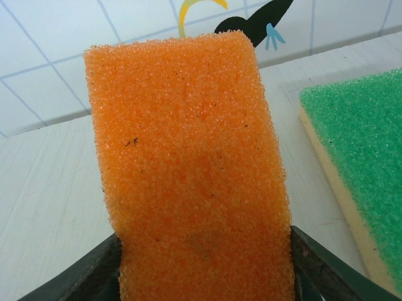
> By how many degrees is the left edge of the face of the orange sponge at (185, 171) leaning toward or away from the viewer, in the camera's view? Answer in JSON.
{"direction": "away", "degrees": 5}
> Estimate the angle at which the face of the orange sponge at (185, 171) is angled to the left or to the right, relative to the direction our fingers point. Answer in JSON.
{"direction": "none", "degrees": 0}
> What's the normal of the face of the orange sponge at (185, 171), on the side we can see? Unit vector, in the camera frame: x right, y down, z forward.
(-0.03, -0.19, -0.98)
